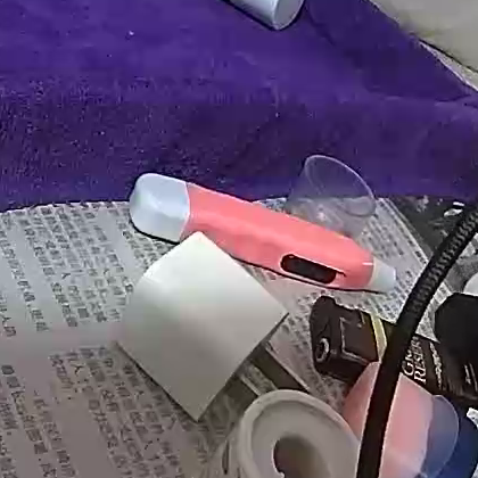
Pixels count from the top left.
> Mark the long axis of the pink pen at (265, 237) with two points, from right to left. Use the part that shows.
(394, 286) and (132, 193)
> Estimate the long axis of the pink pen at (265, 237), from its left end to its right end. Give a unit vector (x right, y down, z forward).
[0.89, 0.27, 0.37]
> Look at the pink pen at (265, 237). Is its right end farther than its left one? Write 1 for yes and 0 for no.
1
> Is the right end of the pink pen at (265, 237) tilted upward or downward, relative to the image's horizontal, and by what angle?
down by 19 degrees
